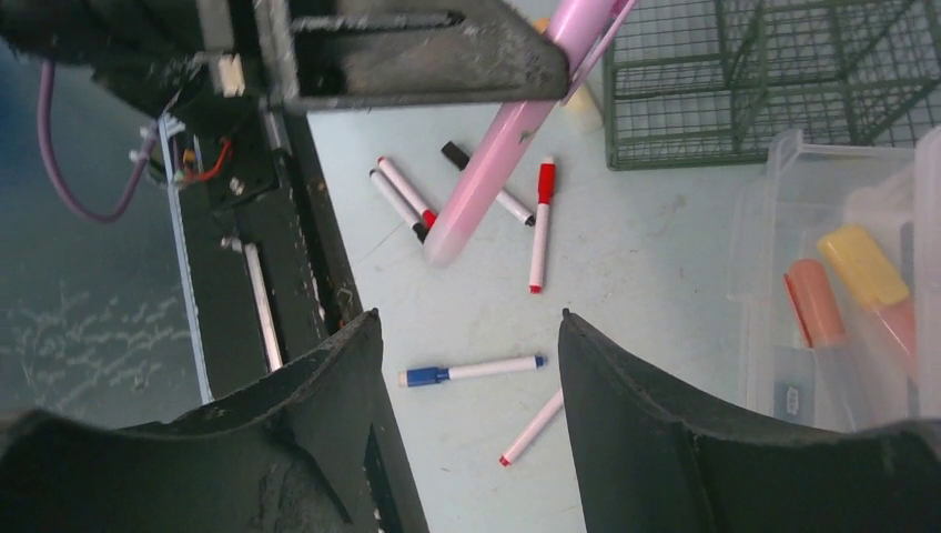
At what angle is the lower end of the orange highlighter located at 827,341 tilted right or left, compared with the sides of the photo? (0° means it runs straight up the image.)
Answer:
20° right
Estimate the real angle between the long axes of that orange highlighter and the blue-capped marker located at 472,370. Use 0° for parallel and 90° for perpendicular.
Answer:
88°
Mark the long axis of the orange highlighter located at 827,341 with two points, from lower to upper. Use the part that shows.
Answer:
860,429 and 798,260
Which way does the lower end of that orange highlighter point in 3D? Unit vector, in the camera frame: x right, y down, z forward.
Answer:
(0.13, 0.94, -0.32)
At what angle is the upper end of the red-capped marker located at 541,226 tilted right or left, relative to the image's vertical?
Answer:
6° right
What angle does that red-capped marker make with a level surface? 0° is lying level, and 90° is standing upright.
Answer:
4°
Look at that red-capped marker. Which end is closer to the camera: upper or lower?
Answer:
lower
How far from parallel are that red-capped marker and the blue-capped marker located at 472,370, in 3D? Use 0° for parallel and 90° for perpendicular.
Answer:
75°
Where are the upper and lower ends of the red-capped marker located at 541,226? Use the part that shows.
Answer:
549,158 and 534,293
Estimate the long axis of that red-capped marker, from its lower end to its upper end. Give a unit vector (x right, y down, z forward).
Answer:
(0.13, -0.98, 0.16)
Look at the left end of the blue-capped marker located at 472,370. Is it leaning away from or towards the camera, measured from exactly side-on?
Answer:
away
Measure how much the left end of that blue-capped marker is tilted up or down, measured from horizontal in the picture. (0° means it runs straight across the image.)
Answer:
7° down
